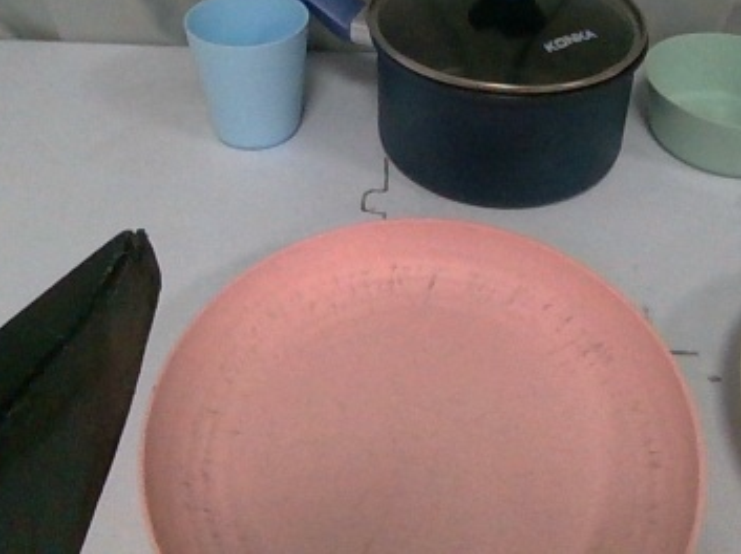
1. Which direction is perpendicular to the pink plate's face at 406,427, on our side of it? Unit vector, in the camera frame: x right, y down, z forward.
(-0.01, -0.69, -0.73)
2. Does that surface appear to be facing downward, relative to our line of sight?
No
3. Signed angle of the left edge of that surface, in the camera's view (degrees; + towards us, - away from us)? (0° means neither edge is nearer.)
1
